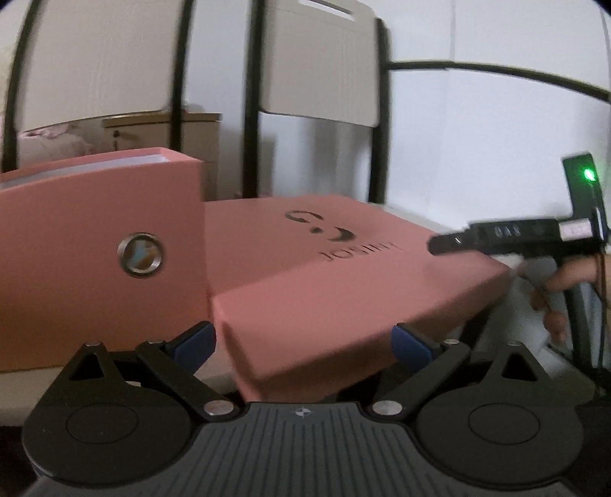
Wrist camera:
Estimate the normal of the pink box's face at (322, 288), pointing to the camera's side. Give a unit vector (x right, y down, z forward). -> (0.08, -0.93, -0.36)
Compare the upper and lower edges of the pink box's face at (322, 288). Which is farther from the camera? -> Upper.
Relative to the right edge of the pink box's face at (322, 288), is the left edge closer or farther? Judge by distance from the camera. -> Closer.
